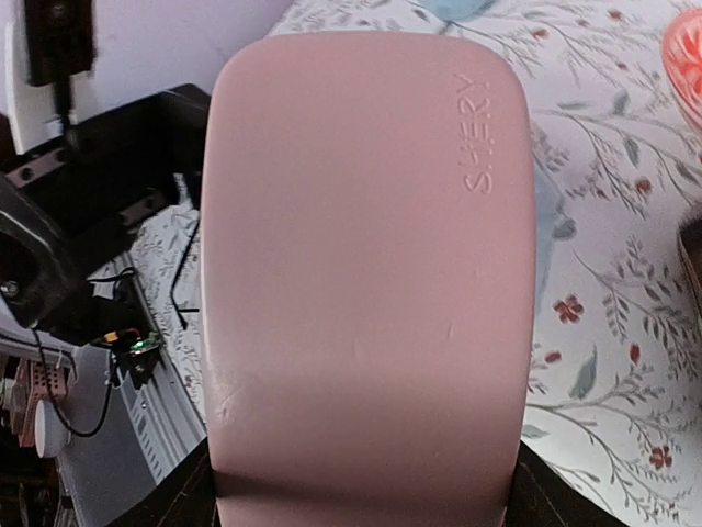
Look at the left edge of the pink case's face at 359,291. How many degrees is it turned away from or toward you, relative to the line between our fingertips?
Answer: Away by 2 degrees.
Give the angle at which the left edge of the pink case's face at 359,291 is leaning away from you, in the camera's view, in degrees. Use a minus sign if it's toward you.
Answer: 1
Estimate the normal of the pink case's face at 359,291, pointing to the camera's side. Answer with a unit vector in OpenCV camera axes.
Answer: x=-0.04, y=0.01, z=-1.00
